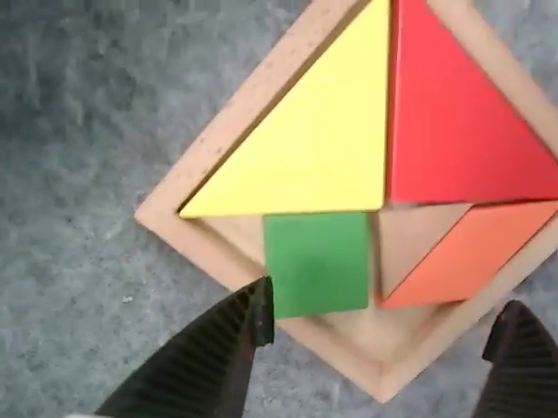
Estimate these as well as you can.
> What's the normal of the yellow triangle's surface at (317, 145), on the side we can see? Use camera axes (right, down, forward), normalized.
x=0.00, y=0.19, z=-0.98
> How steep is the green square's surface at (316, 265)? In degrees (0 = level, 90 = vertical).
3°.
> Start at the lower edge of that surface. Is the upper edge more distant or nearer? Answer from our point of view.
Nearer.
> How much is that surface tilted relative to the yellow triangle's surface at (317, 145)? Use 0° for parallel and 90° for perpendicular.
3°.
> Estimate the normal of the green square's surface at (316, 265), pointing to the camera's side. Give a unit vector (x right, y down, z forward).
x=0.04, y=0.22, z=-0.97
